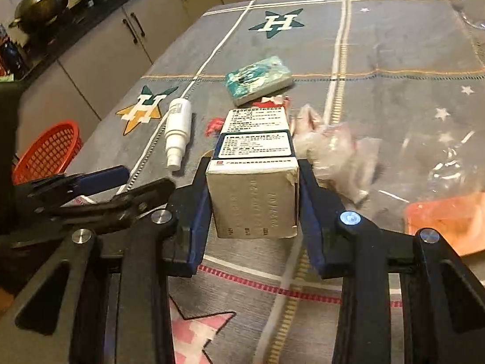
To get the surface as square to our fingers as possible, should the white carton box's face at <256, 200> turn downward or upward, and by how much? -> Turn it 3 degrees down.
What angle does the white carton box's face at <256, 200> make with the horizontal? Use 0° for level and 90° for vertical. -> 63 degrees.
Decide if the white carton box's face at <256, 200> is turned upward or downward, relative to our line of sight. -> Down.
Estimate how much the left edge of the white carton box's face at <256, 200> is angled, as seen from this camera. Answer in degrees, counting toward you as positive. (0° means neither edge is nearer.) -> -3
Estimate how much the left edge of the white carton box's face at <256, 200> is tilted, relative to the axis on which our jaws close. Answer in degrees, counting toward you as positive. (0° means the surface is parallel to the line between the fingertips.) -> -3
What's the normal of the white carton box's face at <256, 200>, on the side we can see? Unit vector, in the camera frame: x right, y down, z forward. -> [-0.09, 0.51, -0.86]
